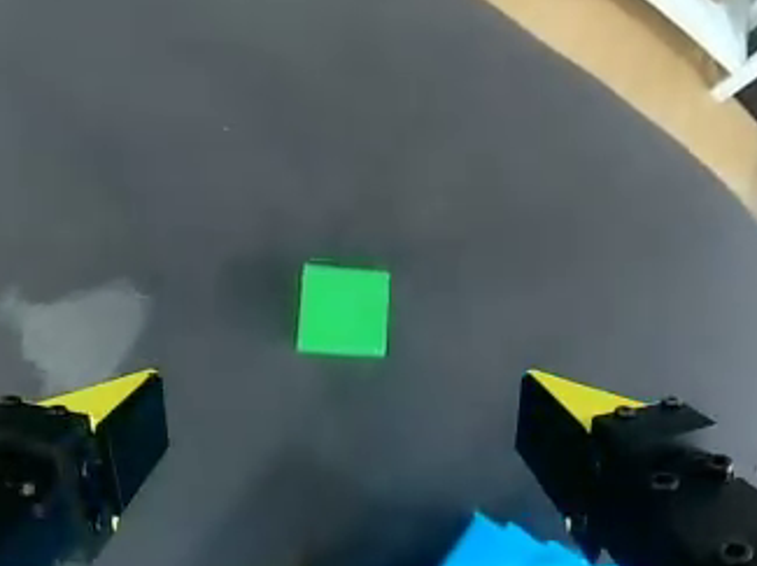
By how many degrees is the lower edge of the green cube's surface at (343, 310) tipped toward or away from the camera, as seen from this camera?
Toward by 1°.

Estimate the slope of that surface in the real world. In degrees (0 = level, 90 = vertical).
4°.

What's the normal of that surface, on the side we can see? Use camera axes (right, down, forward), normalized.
x=0.14, y=-0.07, z=-0.99

